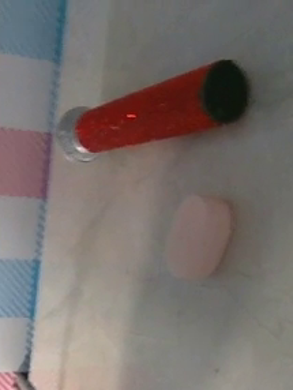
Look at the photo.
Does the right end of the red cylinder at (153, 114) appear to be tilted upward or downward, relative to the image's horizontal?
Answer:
Upward.
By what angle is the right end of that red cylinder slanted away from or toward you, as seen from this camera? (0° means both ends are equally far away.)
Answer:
56 degrees toward me.
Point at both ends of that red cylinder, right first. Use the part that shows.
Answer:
(249, 88) and (65, 138)
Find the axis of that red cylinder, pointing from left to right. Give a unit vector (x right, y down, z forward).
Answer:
x=0.56, y=-0.01, z=-0.83
